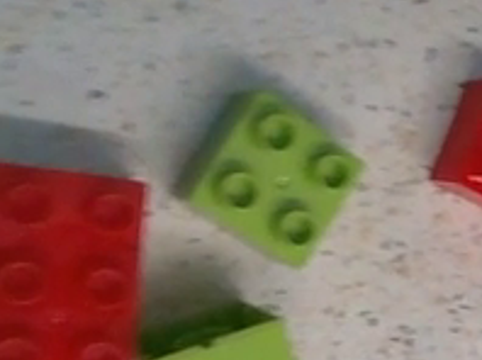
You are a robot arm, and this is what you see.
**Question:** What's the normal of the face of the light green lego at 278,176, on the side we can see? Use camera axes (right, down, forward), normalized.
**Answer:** [0.27, 0.01, -0.96]

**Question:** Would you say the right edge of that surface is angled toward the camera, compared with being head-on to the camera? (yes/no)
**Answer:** no

